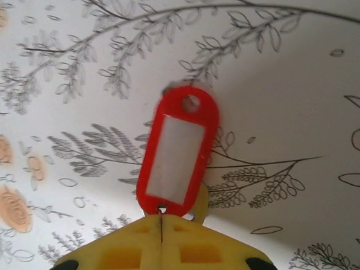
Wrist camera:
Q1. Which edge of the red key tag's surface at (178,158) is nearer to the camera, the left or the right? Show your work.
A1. Normal (right, down, forward): [-0.28, 0.18, -0.94]
Result: the right edge

